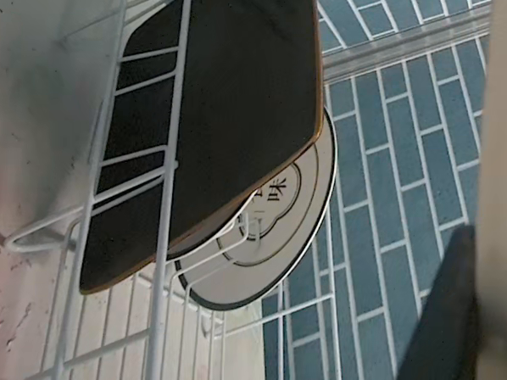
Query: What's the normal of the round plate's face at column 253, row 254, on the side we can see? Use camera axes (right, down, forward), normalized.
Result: x=-0.58, y=-0.34, z=-0.73
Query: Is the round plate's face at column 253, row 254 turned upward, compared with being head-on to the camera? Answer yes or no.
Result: Yes
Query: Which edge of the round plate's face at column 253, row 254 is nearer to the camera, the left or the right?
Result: The right edge
